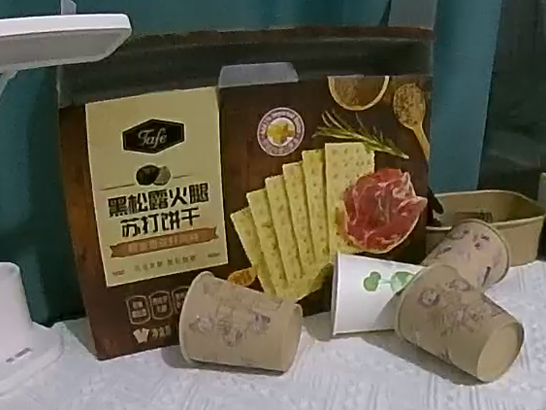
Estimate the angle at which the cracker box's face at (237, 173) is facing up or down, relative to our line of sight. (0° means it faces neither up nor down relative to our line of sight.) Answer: Down by 11 deg.
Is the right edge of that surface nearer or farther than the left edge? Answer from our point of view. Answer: Farther.
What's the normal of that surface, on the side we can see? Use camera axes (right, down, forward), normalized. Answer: [0.25, 0.24, -0.94]
